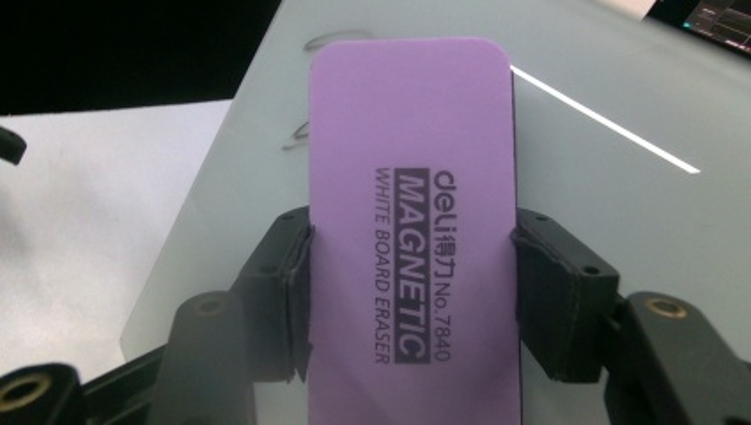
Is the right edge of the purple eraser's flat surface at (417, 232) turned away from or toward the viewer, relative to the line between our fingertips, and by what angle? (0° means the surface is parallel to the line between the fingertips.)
6° toward

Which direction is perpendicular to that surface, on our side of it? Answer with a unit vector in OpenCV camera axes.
(-0.09, -0.03, -1.00)

